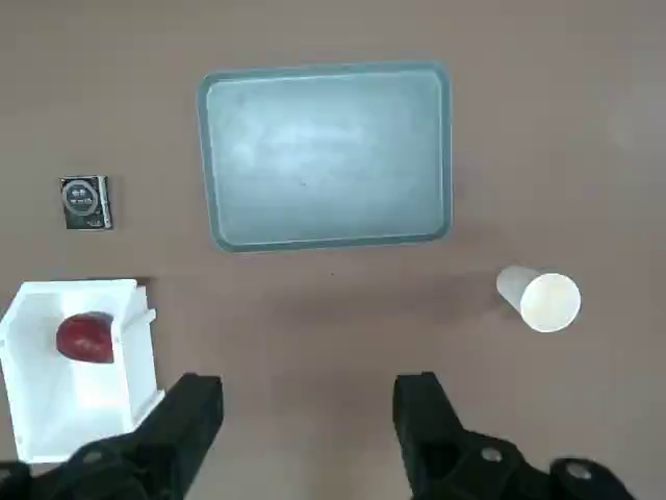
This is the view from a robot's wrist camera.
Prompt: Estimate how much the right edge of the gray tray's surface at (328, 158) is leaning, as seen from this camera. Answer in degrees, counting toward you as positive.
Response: 0

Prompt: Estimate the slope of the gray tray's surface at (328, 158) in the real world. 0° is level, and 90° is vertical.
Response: 0°.

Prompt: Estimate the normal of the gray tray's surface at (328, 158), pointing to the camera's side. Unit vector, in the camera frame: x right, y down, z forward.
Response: [0.01, 0.17, -0.98]

